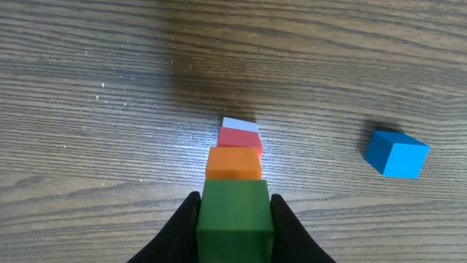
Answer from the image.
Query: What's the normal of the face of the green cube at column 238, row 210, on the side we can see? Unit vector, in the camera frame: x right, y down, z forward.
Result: (0.02, -0.86, -0.51)
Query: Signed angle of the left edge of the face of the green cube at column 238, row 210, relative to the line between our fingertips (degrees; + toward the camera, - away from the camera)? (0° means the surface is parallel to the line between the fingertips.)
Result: 0
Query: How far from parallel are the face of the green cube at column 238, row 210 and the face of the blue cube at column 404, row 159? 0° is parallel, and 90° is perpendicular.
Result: 78°.
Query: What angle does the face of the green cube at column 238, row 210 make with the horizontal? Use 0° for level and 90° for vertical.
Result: 79°.
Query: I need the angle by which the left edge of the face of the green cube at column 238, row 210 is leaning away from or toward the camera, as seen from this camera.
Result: Toward by 3°.
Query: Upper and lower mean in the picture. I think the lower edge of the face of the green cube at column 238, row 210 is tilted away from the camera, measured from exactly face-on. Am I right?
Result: No.
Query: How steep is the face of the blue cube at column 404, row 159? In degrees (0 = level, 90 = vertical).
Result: 1°.
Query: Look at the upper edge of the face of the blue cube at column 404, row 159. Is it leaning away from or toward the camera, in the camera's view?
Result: Toward.
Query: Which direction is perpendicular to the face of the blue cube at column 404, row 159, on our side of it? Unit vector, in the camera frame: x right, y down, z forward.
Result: (-0.01, 0.31, -0.95)
